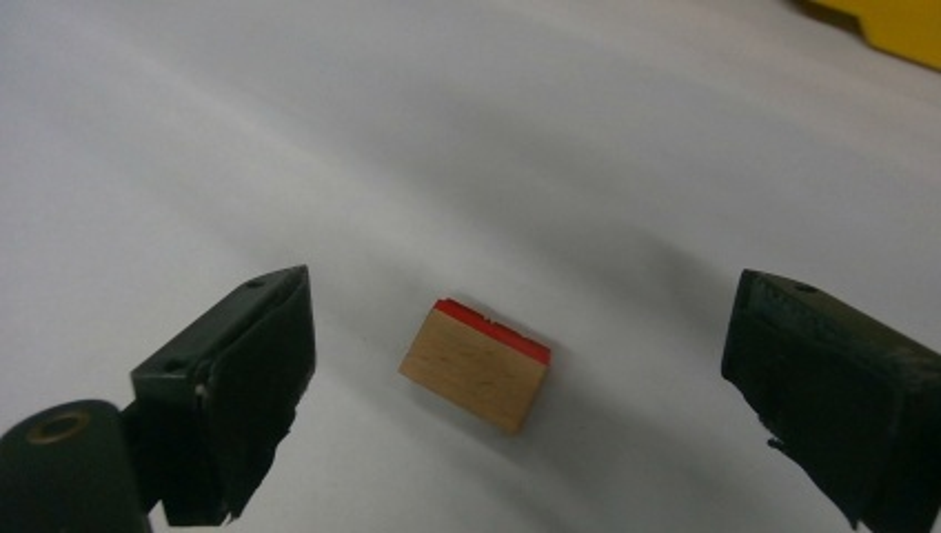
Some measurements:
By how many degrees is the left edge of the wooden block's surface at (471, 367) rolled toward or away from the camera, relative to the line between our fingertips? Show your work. Normal (right, down, forward): (-0.14, -0.26, -0.95)
Line between the fingertips: (1.00, 0.01, 0.01)
Result: Away by 9 deg.
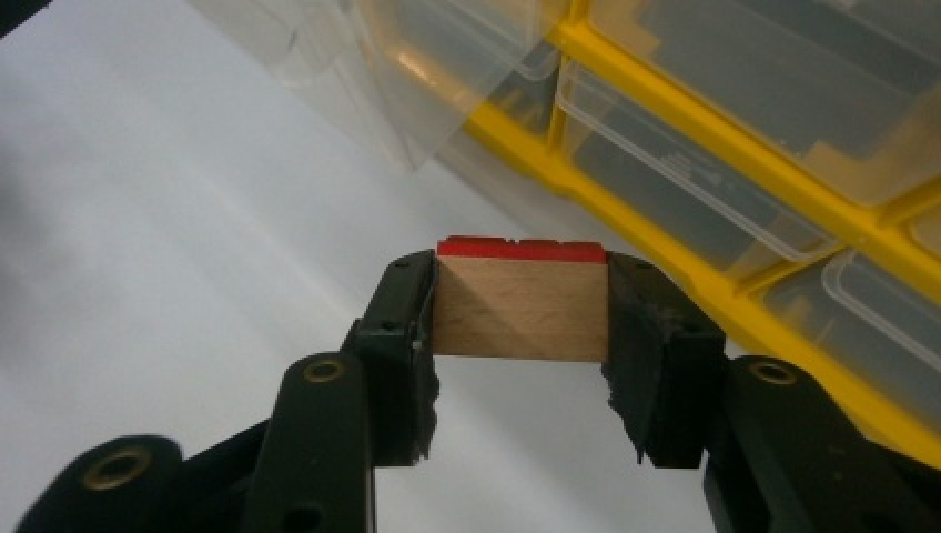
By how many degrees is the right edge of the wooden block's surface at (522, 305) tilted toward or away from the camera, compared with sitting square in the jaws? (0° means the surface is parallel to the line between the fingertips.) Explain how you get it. Normal (right, down, forward): (-0.02, 0.23, -0.97)
Line between the fingertips: (1.00, 0.01, 0.01)
Result: Toward by 1 deg.
